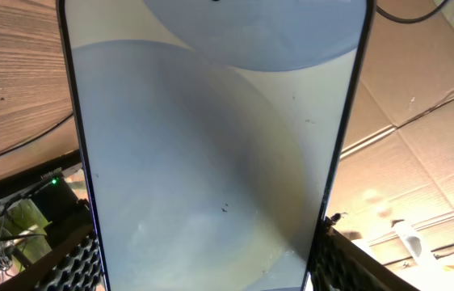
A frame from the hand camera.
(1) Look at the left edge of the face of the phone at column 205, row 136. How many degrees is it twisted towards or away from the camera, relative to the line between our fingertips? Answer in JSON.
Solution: {"direction": "none", "degrees": 0}
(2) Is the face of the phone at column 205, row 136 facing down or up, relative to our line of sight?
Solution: Down.
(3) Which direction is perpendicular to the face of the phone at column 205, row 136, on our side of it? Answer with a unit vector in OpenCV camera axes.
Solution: (0.10, 0.38, -0.92)
